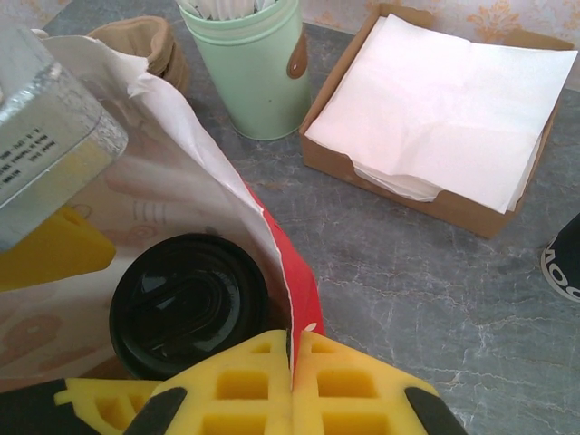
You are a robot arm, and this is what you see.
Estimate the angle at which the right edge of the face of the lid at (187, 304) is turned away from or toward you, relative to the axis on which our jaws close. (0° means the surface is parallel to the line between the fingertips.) toward by 4 deg
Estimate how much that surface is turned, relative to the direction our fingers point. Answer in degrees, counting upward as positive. 44
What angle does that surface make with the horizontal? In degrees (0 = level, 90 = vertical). 8 deg
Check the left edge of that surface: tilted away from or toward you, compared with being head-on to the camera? away
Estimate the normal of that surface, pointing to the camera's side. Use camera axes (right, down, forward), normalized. (-0.08, -0.30, -0.95)
